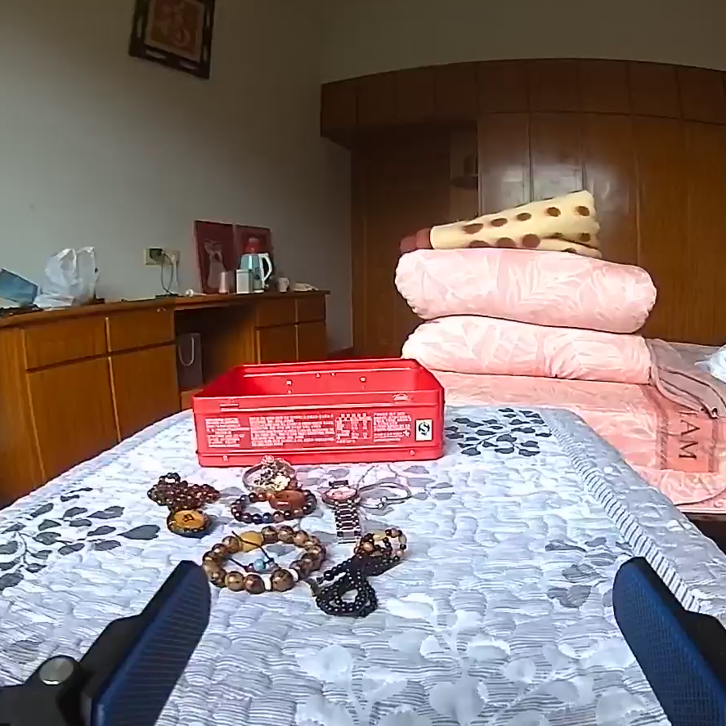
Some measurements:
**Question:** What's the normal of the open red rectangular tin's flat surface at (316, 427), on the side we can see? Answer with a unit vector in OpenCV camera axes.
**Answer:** [0.03, 0.12, -0.99]

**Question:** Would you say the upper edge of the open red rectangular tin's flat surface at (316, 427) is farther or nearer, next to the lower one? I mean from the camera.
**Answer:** Nearer

